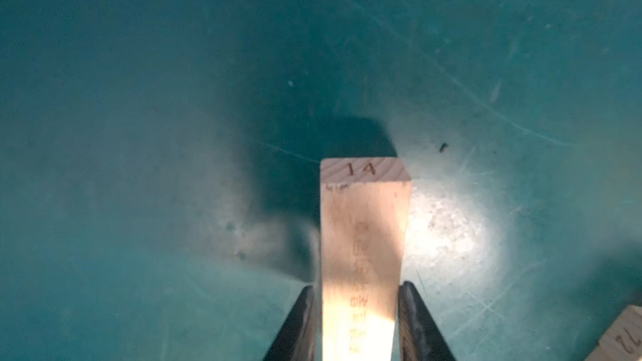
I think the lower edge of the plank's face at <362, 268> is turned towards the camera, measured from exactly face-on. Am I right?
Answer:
nope
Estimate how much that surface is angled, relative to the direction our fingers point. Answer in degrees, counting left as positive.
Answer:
-4
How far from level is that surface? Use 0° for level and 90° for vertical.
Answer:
2 deg
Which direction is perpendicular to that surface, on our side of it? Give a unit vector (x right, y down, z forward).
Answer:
[-0.02, 0.48, -0.88]
